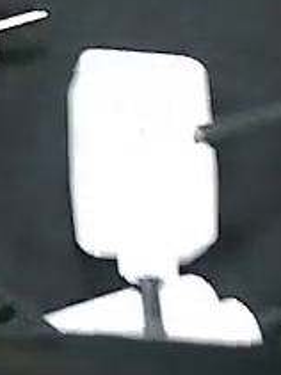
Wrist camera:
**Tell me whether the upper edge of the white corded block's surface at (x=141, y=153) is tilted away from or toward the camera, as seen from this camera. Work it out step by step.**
Normal (right, down, forward): x=0.23, y=-0.29, z=-0.93
Result: away from the camera

